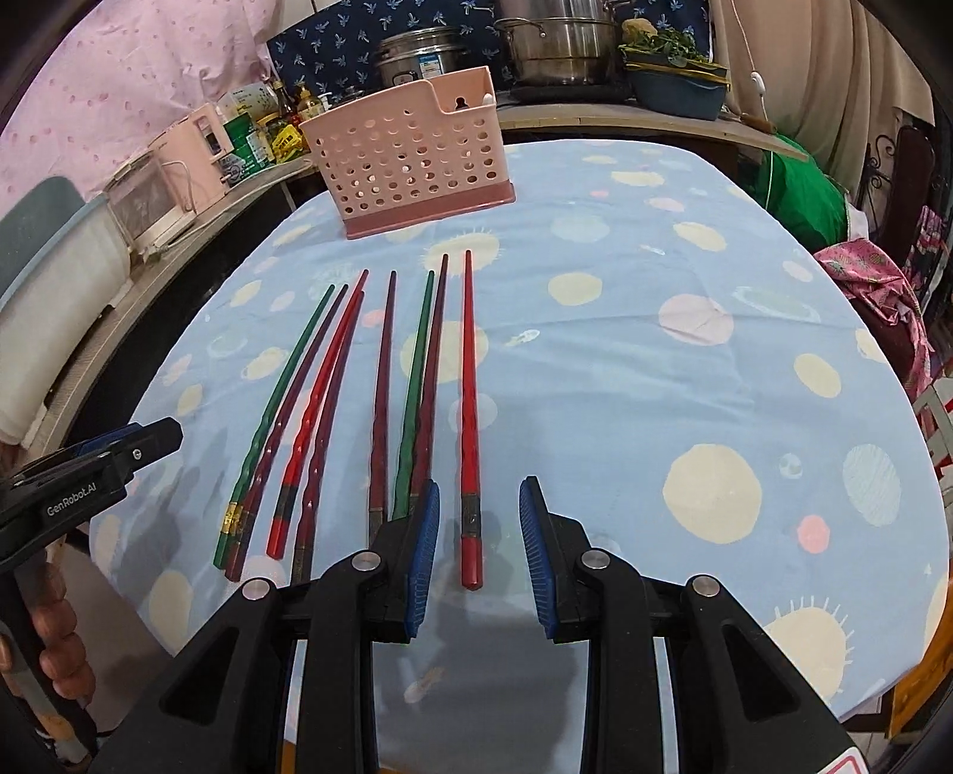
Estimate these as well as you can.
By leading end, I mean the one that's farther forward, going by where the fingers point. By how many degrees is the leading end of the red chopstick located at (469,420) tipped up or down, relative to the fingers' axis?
37° up

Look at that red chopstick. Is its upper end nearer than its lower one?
nope

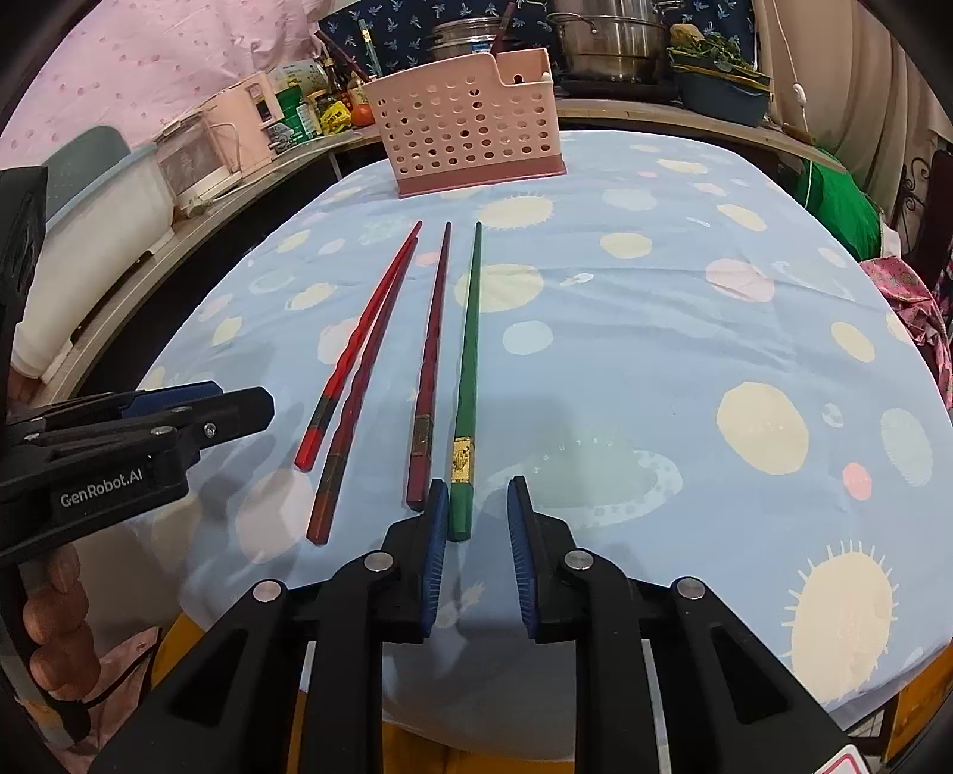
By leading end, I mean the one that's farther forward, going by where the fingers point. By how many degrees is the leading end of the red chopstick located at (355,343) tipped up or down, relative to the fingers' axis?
37° up

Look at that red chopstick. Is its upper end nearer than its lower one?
nope

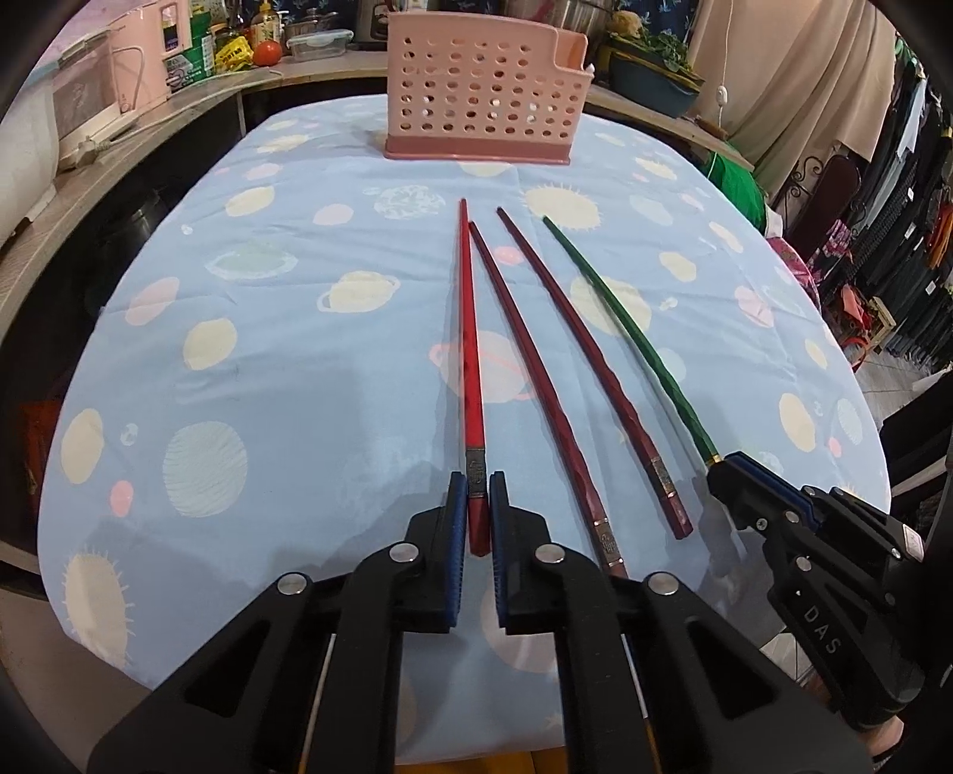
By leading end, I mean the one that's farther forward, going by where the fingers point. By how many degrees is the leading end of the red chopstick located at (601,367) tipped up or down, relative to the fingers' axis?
45° up

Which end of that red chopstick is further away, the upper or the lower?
upper

